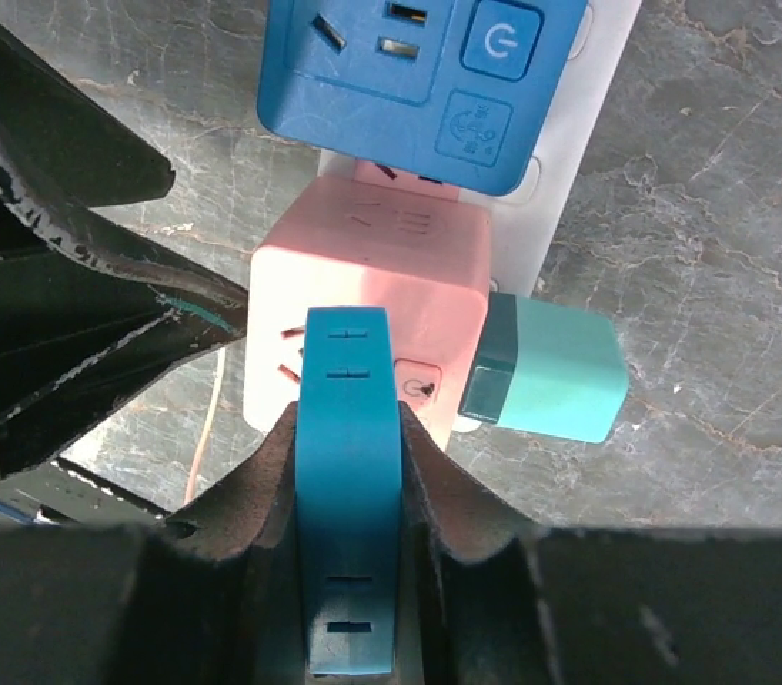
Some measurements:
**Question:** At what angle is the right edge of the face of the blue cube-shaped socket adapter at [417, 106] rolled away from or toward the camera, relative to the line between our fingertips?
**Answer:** toward by 11°

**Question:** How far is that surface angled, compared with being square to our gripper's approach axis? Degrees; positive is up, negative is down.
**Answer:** 20

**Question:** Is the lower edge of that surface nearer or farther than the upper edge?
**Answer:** farther

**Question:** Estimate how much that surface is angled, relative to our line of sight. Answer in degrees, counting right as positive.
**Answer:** -7

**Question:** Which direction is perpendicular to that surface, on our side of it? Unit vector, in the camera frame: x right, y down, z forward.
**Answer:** [-0.15, 0.50, -0.85]

